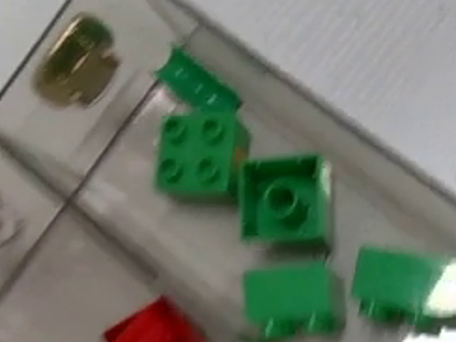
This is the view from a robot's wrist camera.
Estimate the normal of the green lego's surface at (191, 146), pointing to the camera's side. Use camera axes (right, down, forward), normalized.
x=-0.36, y=-0.29, z=-0.89
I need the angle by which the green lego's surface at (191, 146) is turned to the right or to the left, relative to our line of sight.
left by 25 deg
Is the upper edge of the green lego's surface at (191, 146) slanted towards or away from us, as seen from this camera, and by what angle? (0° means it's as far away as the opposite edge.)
away by 20 deg
